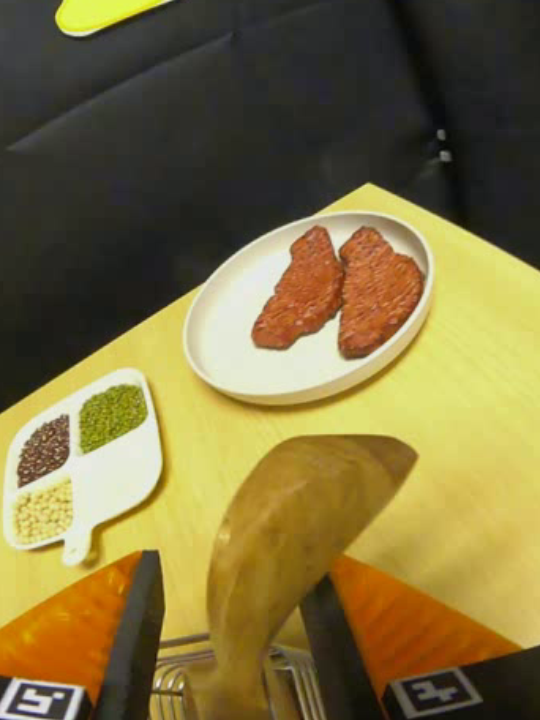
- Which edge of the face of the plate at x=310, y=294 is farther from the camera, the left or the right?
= left
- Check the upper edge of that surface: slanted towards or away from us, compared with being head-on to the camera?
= away
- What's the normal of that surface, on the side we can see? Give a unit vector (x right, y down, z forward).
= x=-0.51, y=-0.54, z=-0.66
